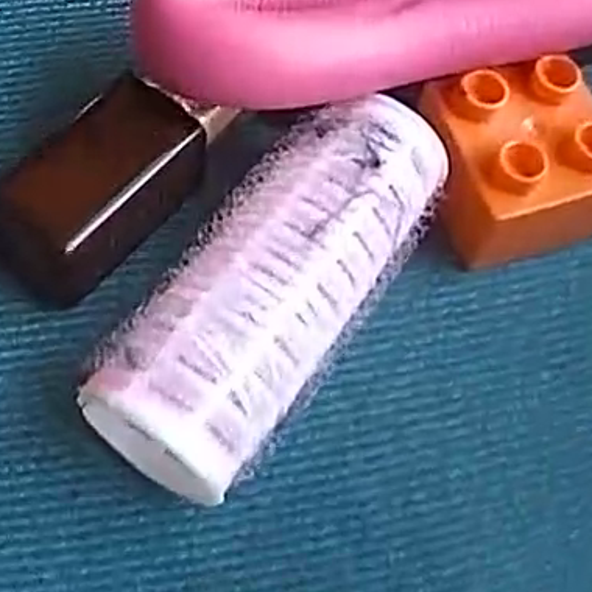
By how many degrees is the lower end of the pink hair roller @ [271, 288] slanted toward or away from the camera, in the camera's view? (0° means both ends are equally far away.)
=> toward the camera by 26°
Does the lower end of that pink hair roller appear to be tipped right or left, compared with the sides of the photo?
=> left
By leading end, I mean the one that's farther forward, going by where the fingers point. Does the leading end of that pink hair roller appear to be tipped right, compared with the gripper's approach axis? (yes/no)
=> yes
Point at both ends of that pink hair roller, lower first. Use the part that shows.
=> [136, 470] and [404, 103]
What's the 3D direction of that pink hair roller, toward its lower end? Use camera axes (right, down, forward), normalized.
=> (-0.52, 0.74, -0.43)
